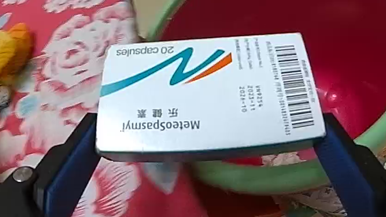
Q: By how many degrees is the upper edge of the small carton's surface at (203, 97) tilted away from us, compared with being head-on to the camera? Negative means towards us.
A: 24
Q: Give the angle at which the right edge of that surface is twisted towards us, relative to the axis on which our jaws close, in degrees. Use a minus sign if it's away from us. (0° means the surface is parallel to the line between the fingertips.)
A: 1
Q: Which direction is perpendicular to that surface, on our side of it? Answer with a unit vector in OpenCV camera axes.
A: [-0.07, -0.38, -0.92]
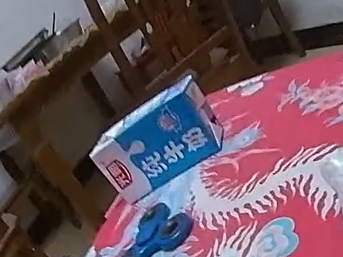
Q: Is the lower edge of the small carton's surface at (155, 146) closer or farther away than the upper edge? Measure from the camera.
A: Farther away.
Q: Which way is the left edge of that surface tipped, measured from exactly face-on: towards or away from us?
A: Away from us.
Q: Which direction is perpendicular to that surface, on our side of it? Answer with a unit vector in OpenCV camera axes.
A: [-0.19, 0.43, -0.88]
